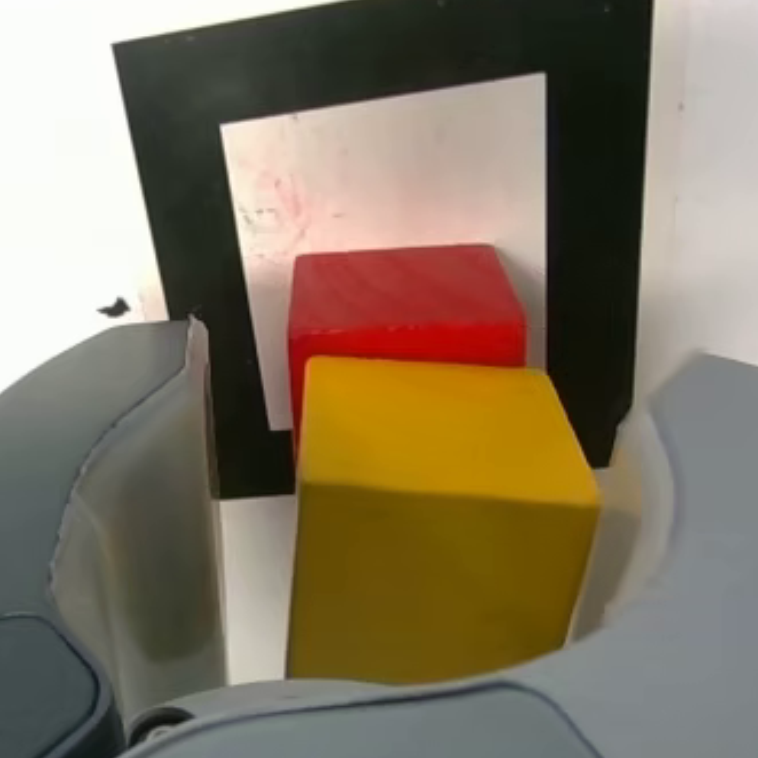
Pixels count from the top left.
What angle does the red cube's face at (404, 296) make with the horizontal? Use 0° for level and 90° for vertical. 90°
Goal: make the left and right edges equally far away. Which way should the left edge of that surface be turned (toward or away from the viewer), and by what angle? turn it 2° toward the viewer
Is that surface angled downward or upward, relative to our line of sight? up
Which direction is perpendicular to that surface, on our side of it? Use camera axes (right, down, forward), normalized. [-0.02, -0.89, -0.46]
